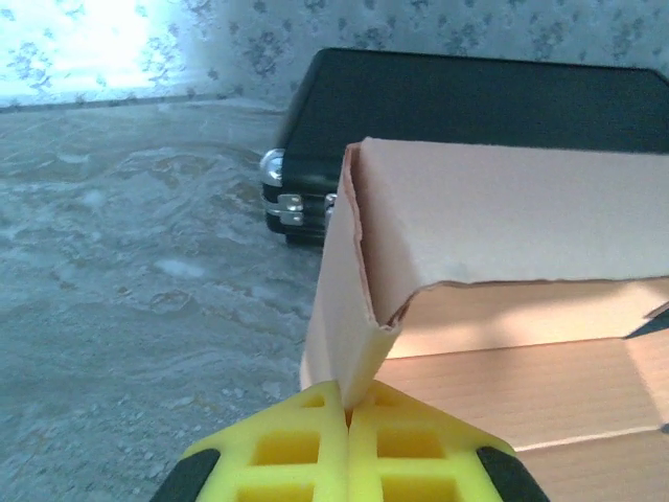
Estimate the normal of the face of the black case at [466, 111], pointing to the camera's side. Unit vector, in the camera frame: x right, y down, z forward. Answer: (0.01, -0.72, -0.69)
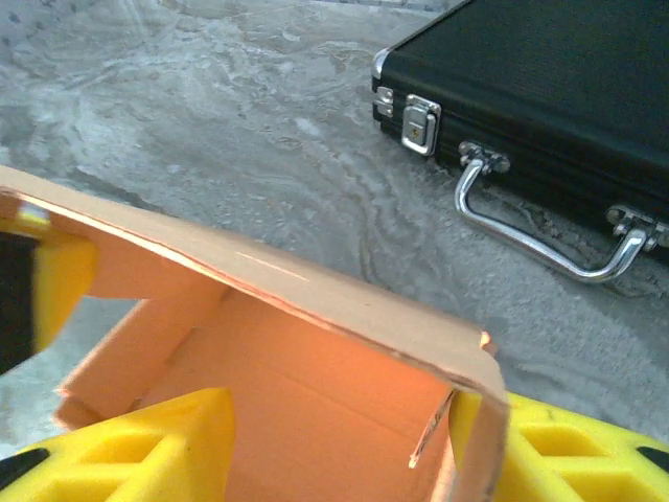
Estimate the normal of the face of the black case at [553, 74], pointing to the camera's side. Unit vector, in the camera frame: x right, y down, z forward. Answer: (-0.10, -0.61, -0.79)
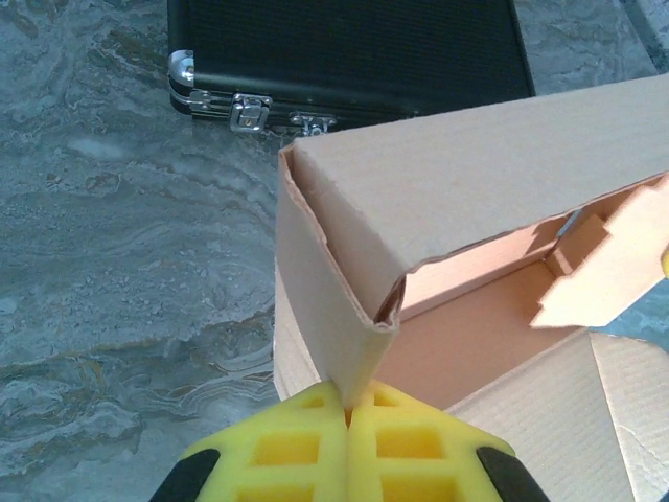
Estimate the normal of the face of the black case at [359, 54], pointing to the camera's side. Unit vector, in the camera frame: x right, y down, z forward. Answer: (0.34, -0.21, -0.92)
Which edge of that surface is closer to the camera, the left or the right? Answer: The left edge
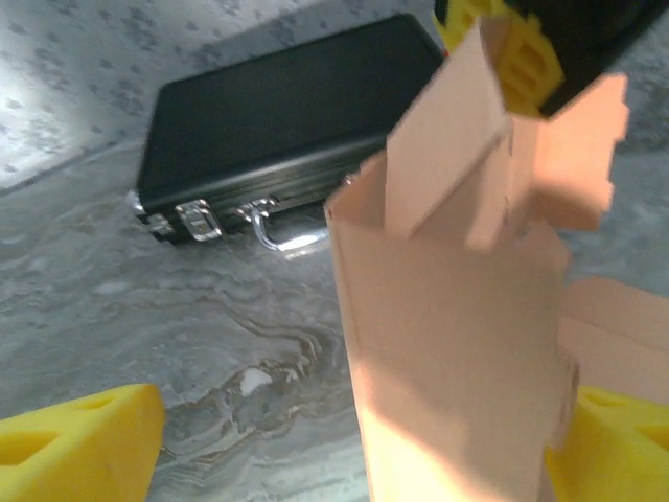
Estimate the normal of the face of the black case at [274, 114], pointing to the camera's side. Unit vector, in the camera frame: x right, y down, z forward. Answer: (-0.22, -0.61, -0.76)
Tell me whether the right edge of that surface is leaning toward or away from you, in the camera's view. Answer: Toward me
